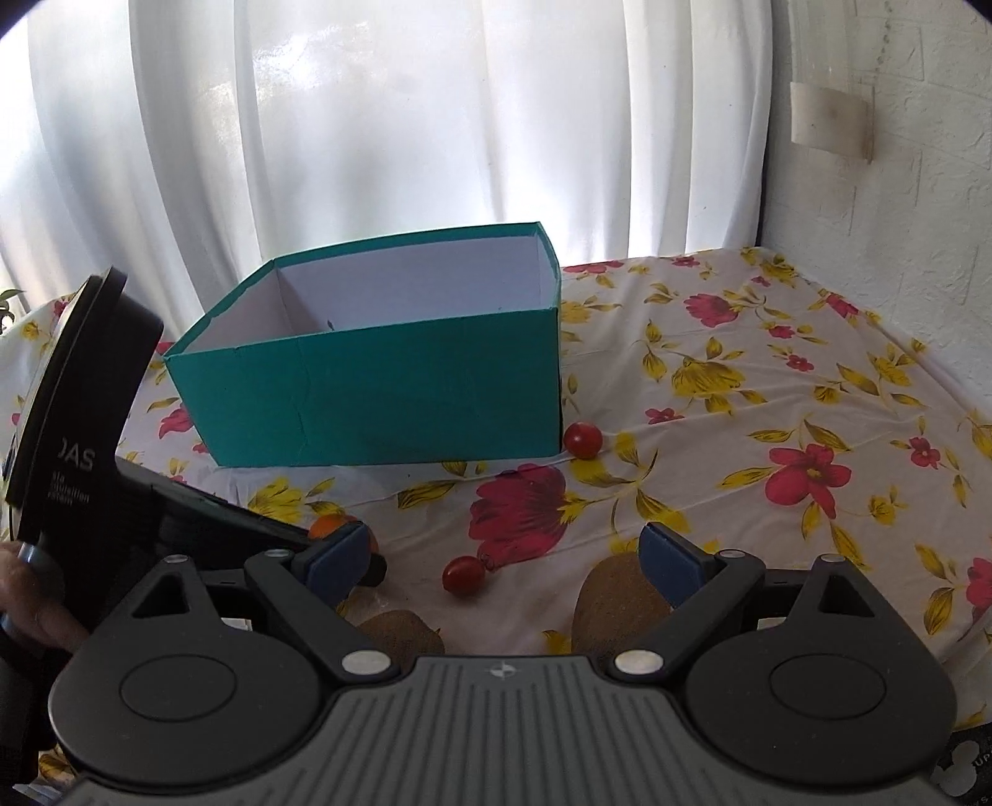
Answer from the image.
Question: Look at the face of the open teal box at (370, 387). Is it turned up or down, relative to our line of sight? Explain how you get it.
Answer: Normal (right, down, forward): [-0.02, 0.60, -0.80]
Result: down

